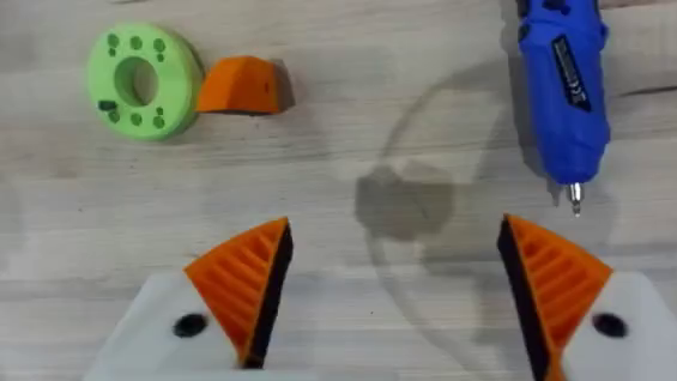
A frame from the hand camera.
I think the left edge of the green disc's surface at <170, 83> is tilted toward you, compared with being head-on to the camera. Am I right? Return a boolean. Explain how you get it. Normal (right, down, forward): [-0.25, 0.15, -0.96]
Result: false
